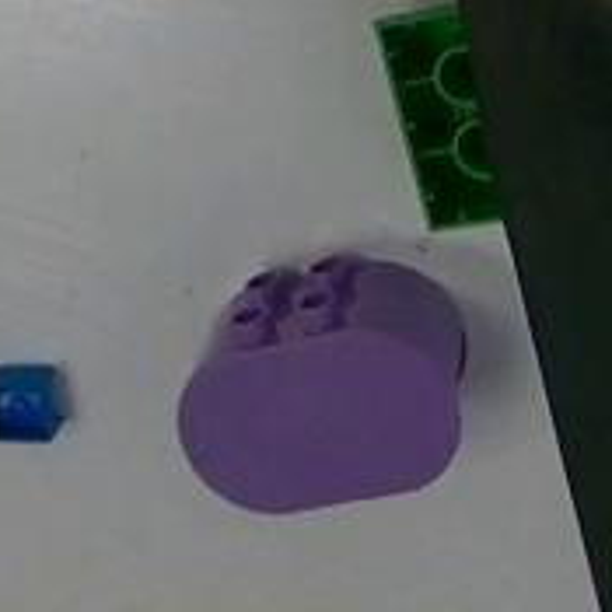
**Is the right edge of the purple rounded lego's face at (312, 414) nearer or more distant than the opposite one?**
Nearer.

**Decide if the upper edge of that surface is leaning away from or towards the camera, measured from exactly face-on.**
Towards.

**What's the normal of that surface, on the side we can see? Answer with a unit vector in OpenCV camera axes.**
x=-0.18, y=0.45, z=-0.87

